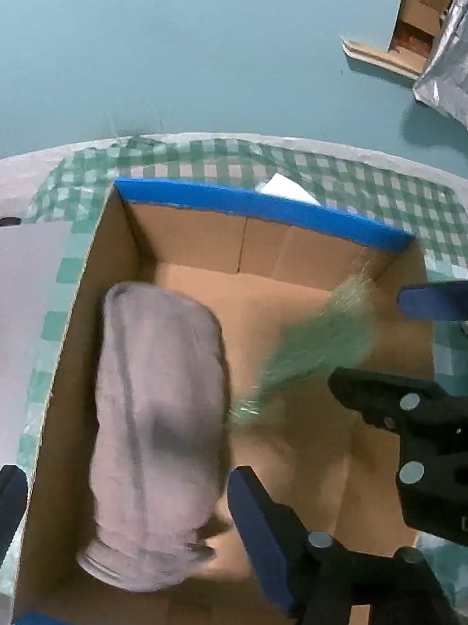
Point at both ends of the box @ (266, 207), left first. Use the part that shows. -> (113, 190) and (412, 249)
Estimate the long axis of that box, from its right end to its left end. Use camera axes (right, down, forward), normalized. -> x=-0.98, y=-0.17, z=-0.04
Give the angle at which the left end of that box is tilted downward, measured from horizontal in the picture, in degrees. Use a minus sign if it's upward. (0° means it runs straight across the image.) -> -11
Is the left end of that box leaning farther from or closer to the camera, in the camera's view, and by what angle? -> Closer by 6 deg
